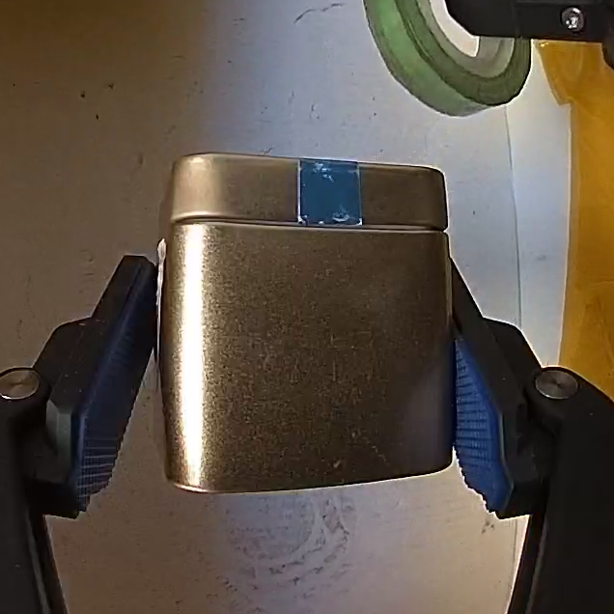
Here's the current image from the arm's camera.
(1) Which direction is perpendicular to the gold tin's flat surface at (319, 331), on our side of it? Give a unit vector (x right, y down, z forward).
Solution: [0.27, 0.01, -0.96]
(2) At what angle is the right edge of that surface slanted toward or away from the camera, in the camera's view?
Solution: away by 17°
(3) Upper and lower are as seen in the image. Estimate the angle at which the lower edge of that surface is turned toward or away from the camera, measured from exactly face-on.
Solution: away by 3°
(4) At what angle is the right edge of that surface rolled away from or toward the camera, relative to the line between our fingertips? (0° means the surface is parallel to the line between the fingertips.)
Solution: away by 13°
